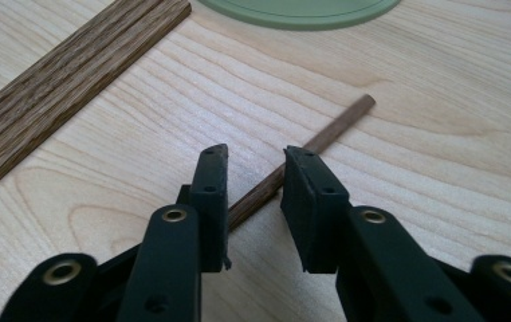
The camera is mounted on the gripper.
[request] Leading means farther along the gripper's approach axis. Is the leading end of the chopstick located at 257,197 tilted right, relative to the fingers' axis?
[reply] Yes
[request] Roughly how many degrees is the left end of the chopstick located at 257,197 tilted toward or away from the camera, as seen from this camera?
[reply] 20 degrees toward
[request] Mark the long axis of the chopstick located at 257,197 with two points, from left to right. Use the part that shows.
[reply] 225,226 and 288,168
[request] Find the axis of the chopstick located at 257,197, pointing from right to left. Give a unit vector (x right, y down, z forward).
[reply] (-0.70, 0.59, -0.40)
